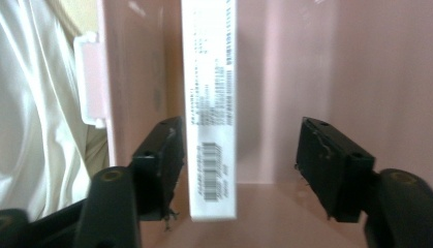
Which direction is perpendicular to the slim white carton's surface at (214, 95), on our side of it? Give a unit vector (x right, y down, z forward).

(-0.05, 0.22, -0.97)

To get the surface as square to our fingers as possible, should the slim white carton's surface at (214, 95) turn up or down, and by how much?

turn it 5° down

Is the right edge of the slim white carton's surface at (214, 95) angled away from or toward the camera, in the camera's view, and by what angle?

3° toward the camera

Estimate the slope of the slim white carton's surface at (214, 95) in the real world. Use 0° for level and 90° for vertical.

2°

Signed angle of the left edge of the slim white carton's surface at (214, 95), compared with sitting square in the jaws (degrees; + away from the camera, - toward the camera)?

3

